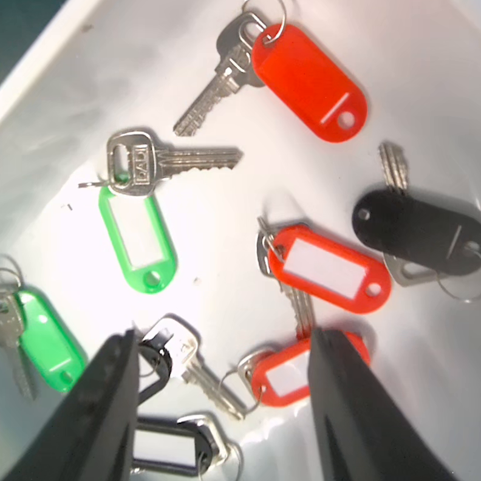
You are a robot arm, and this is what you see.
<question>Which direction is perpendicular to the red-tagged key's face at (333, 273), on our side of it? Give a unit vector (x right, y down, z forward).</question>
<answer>[-0.05, 0.37, -0.93]</answer>
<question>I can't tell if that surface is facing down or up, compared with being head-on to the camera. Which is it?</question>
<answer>down</answer>
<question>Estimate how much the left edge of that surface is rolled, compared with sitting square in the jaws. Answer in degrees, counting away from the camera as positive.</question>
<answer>6</answer>
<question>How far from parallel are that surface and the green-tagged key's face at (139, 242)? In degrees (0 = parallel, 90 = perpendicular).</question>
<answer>2 deg</answer>
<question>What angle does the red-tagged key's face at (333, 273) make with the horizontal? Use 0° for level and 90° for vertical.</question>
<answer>2 deg</answer>
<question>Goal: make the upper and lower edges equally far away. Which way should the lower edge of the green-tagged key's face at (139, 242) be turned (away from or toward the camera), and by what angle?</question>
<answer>turn it toward the camera by 23 deg</answer>
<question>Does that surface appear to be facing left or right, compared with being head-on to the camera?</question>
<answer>left</answer>
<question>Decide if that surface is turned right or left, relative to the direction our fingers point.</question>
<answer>left</answer>
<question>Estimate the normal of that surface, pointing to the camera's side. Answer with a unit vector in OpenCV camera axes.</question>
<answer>[-0.09, 0.38, -0.92]</answer>
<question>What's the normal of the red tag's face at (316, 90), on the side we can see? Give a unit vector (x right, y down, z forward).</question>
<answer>[-0.01, 0.40, -0.92]</answer>
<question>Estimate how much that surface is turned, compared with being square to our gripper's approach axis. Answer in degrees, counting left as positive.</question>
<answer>4</answer>
